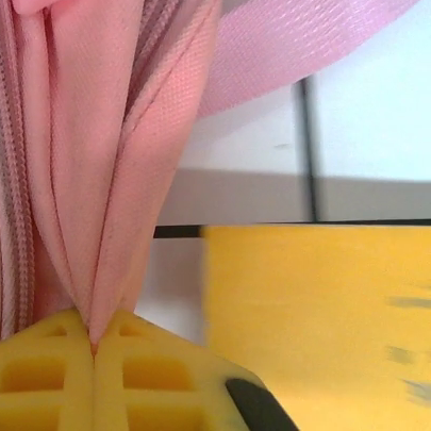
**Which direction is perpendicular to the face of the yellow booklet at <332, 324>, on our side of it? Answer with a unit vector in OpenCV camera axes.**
(0.04, 0.03, -1.00)

